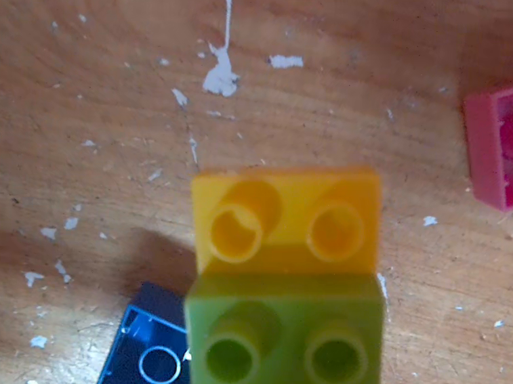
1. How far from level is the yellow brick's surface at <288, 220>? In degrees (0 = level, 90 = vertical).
6 degrees
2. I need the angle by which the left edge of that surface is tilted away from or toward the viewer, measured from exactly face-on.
4 degrees away
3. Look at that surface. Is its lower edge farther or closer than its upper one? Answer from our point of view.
farther
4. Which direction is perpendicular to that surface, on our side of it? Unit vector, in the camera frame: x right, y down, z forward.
[-0.14, 0.15, -0.98]
